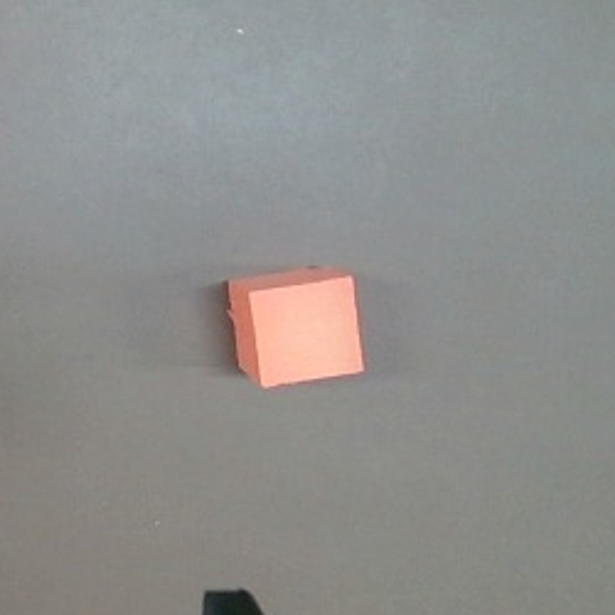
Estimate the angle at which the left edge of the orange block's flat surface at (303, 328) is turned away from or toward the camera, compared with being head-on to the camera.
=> 16° toward the camera.
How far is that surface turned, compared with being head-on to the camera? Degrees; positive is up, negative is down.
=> -11
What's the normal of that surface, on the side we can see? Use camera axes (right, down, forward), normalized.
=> [0.27, 0.16, -0.95]
